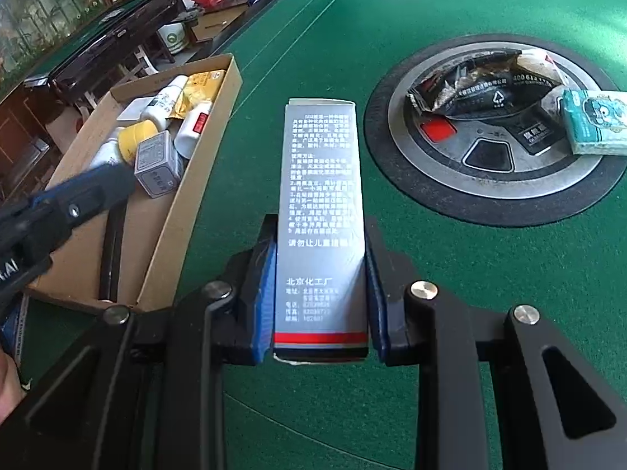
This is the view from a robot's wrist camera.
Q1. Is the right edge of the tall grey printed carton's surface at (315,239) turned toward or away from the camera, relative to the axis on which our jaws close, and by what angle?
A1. 0 degrees

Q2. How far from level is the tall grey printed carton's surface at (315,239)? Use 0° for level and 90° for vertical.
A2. 21 degrees

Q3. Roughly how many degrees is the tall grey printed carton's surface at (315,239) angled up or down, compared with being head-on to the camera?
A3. Up by 21 degrees

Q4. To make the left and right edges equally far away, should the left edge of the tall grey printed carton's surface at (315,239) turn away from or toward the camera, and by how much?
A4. 0 degrees

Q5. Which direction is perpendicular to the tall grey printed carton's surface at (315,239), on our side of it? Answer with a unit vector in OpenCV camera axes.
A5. x=-0.01, y=-0.37, z=-0.93

